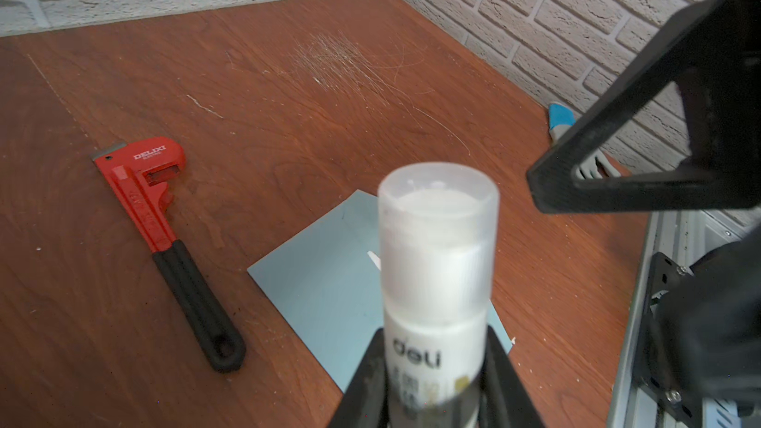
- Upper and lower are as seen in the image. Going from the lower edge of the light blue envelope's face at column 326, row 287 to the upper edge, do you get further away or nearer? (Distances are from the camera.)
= Further away
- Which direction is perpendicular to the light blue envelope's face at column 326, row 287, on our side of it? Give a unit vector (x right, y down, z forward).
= [0.18, -0.53, -0.83]
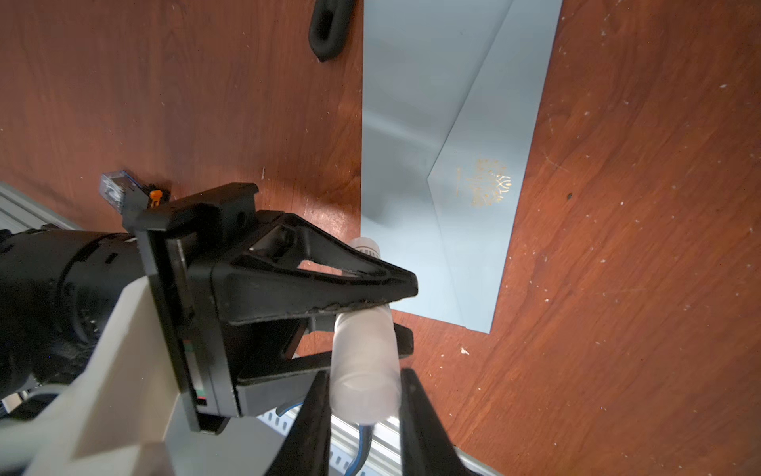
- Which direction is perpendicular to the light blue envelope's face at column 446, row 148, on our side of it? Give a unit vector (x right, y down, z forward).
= [-0.29, 0.34, -0.90]
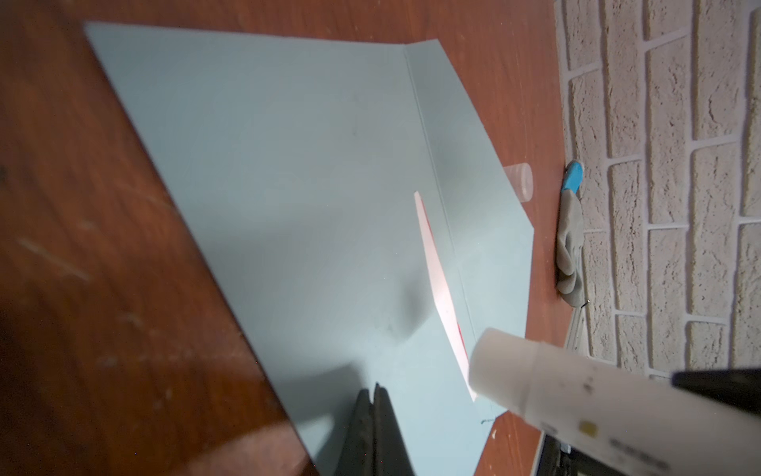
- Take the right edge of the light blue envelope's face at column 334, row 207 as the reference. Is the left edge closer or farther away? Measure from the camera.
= Closer
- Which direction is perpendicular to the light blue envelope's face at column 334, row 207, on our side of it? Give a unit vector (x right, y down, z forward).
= [0.73, -0.05, -0.68]
